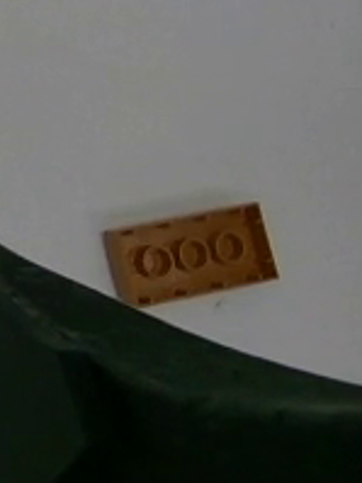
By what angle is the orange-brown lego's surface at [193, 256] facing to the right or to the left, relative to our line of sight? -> right by 35 degrees
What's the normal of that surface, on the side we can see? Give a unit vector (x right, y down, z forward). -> (0.56, -0.04, -0.83)
